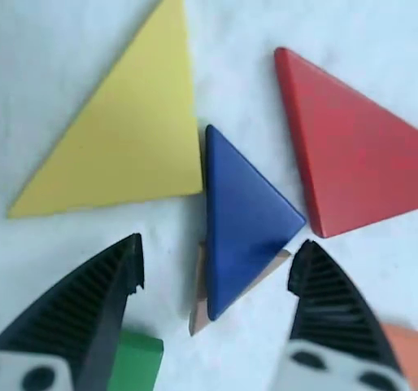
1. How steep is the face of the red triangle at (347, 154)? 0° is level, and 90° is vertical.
1 degree
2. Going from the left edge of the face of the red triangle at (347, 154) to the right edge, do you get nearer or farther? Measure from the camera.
farther
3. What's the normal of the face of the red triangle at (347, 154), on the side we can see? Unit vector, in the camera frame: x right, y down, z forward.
x=0.15, y=0.19, z=-0.97
